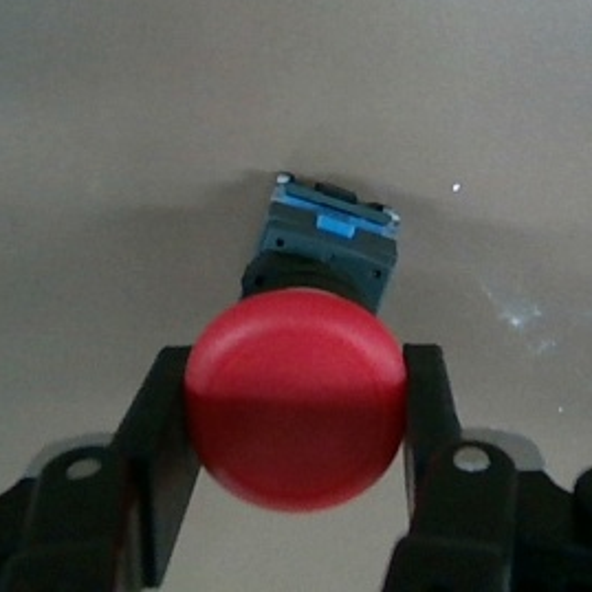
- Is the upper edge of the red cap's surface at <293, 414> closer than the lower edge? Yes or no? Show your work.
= Normal (right, down, forward): (-0.04, 0.35, -0.93)
Result: Yes.
